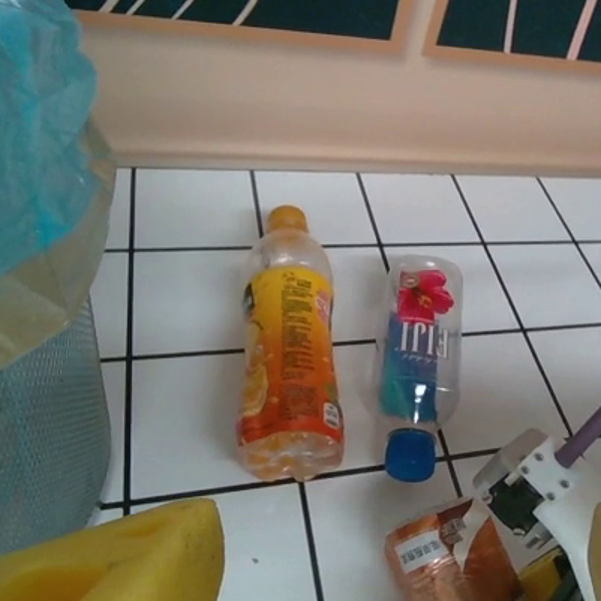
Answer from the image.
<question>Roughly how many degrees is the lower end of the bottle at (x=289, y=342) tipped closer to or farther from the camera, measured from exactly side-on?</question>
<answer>closer by 37 degrees</answer>
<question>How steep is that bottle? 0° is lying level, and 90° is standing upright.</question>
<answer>1 degree</answer>
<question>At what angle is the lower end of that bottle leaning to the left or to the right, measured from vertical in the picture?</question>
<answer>right by 1 degree</answer>
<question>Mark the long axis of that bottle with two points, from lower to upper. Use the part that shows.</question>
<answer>(x=293, y=481) and (x=286, y=206)</answer>
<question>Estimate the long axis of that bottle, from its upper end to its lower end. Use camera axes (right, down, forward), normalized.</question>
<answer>(0.03, 0.77, -0.63)</answer>
